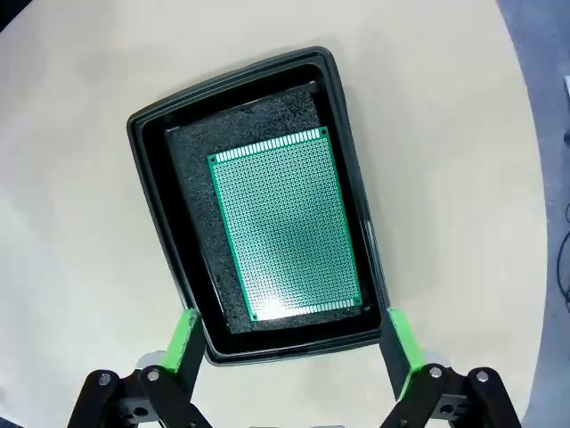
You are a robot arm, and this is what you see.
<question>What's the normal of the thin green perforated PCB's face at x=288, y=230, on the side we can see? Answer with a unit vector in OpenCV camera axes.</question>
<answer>x=-0.16, y=0.20, z=-0.97</answer>
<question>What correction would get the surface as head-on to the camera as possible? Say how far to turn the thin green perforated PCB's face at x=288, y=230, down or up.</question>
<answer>Turn it 15° up.</answer>
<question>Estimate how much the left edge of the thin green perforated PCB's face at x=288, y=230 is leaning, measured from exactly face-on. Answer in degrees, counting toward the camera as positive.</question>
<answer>-9</answer>
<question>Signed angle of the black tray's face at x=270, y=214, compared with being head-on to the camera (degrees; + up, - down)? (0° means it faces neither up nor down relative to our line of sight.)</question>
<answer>-12</answer>
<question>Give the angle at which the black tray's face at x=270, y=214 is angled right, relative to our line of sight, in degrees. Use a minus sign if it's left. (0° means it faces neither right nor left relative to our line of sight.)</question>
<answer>-13</answer>
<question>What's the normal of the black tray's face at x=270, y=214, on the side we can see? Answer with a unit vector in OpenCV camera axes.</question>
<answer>x=-0.17, y=0.20, z=-0.96</answer>
